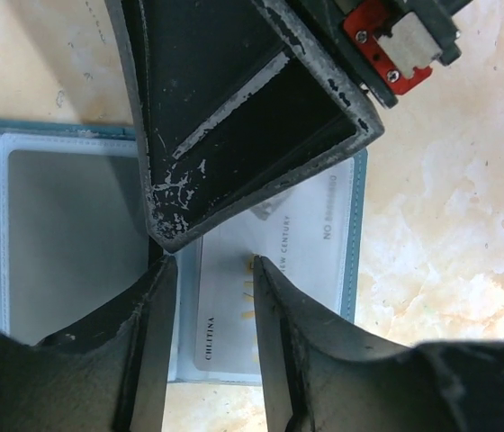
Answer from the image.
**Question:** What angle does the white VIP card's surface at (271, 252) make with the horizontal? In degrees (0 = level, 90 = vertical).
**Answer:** 7 deg

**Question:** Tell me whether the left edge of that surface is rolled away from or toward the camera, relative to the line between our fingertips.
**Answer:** toward the camera

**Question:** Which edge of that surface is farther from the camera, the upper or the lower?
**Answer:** the lower edge

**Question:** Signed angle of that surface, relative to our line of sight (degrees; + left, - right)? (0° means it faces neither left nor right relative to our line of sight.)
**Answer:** -23

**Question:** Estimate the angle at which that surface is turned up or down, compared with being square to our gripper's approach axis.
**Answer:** up by 35 deg

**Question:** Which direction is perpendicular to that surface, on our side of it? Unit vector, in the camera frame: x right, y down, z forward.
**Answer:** [0.33, 0.25, -0.91]

